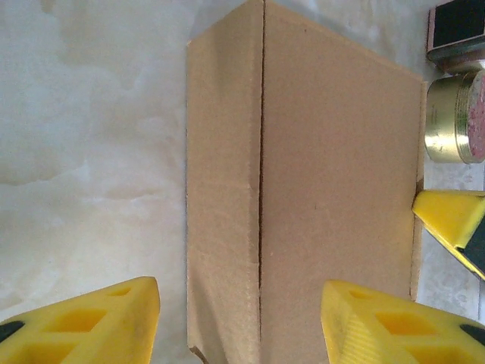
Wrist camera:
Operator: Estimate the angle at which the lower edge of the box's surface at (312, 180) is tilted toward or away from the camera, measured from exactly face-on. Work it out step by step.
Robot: Normal (right, down, forward): [0.63, 0.06, -0.77]
Result: away by 5°
